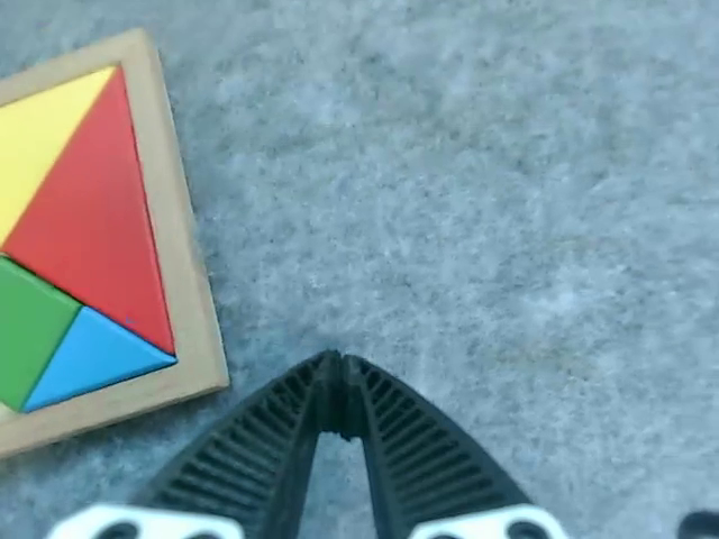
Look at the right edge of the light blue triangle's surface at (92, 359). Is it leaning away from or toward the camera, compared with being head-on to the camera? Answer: toward the camera
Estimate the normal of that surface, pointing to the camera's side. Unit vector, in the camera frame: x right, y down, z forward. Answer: x=-0.16, y=-0.18, z=-0.97
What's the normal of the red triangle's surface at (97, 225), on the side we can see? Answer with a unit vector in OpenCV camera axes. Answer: x=-0.15, y=-0.22, z=-0.96
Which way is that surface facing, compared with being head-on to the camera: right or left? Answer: left
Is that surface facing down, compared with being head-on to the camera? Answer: no
